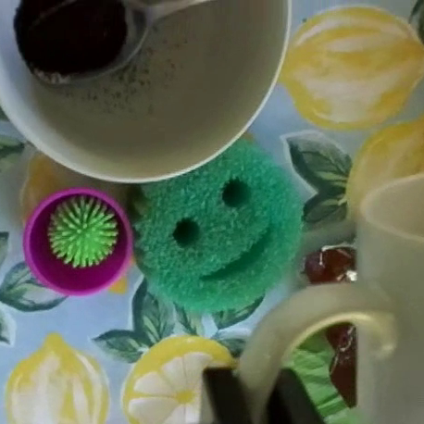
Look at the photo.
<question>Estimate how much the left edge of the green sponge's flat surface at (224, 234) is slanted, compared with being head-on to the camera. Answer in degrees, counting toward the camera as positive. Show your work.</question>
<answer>Normal (right, down, forward): [0.28, 0.15, -0.95]
Result: 18</answer>
